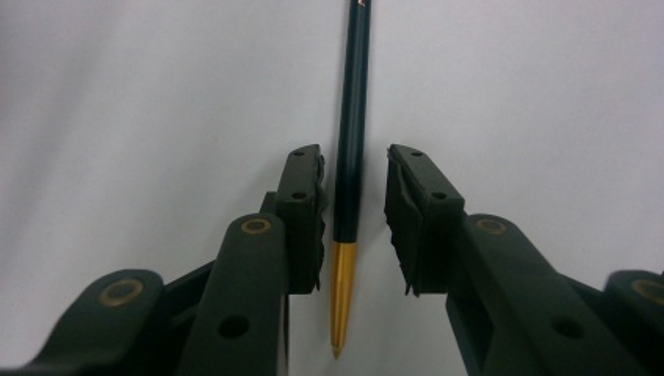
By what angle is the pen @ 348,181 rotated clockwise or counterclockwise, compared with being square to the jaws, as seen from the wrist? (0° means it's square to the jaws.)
CW by 4°
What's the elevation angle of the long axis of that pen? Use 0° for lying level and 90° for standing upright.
2°
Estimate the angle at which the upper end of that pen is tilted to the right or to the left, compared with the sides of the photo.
right by 4°
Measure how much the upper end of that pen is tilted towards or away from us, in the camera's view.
towards by 2°
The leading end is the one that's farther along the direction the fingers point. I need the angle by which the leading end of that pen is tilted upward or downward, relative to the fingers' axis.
up by 74°
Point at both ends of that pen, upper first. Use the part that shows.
361,0 and 336,358
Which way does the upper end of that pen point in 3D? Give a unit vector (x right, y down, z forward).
[0.07, -1.00, -0.05]
